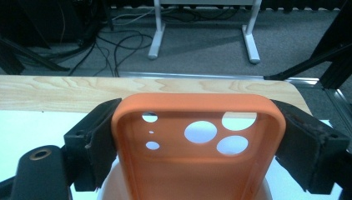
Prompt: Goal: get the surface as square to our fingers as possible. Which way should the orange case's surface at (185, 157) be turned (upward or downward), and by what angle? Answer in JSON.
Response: {"turn": "up", "degrees": 7}

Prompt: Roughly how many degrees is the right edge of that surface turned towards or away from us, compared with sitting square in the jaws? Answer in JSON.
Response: {"direction": "none", "degrees": 0}

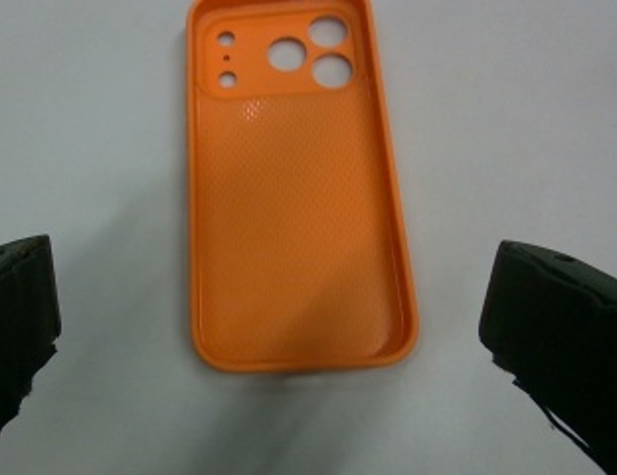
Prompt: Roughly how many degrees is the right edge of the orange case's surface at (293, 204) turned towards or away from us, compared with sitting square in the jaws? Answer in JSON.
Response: {"direction": "towards", "degrees": 4}

